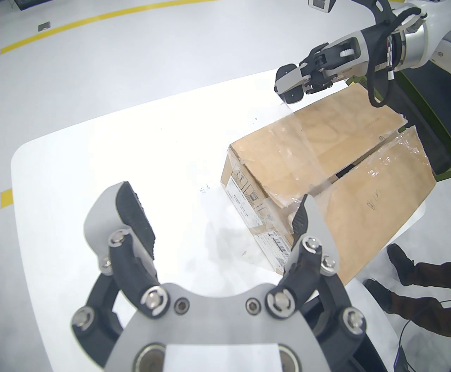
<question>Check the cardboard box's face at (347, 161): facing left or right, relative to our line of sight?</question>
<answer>Right</answer>
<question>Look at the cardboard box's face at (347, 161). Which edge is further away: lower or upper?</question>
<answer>The upper edge</answer>
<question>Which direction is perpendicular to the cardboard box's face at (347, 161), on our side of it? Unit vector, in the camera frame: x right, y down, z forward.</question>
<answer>x=0.13, y=-0.26, z=-0.96</answer>
